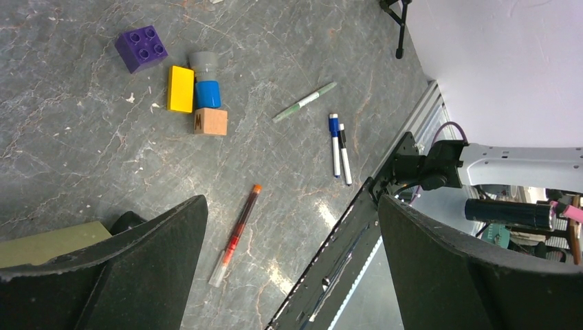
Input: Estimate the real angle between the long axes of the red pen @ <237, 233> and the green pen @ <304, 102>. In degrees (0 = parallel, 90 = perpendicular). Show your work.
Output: Ends: lower <213, 285>; upper <259, 185>
Axis, upper to lower (right, down, forward): x=-0.38, y=0.87, z=-0.31
Other ends: right <336, 82>; left <273, 121>
Other axis, left to right: x=0.67, y=-0.51, z=0.54
Result: 30 degrees
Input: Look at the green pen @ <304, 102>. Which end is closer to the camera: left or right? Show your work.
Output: Ends: right <336, 82>; left <273, 121>
Axis, left to right (right, down, forward): x=0.67, y=-0.51, z=0.54
Result: left
